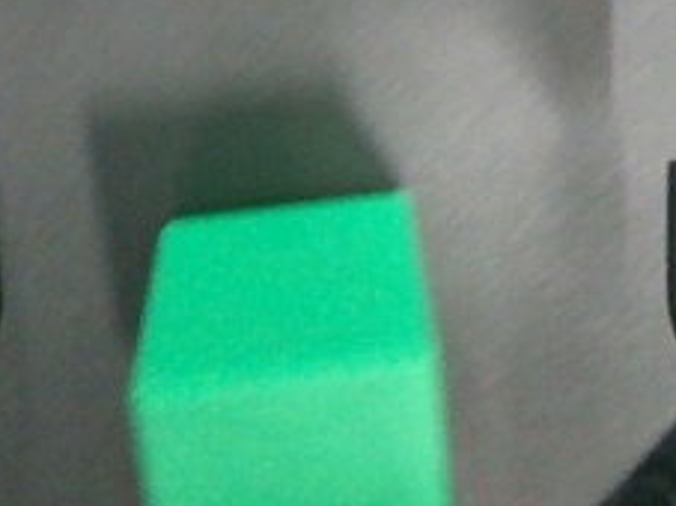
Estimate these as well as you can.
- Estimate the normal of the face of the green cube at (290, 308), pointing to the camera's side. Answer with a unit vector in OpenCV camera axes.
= [-0.07, -0.81, -0.58]
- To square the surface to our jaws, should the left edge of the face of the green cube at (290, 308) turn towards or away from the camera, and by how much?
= Turn it towards the camera by 2 degrees.
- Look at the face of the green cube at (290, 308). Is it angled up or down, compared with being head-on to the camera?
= Up.
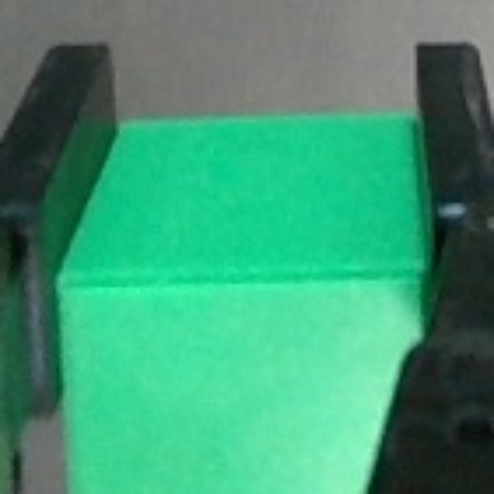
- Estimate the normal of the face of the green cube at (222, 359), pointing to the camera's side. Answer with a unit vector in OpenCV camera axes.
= [-0.06, 0.48, -0.87]
